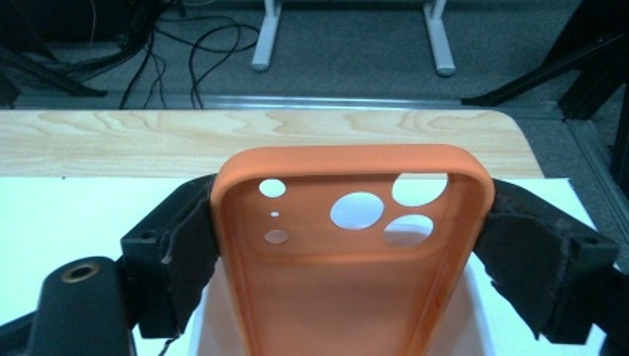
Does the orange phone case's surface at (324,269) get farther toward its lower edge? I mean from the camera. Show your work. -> Normal (right, down, forward): x=0.03, y=0.51, z=-0.86
Result: Yep.
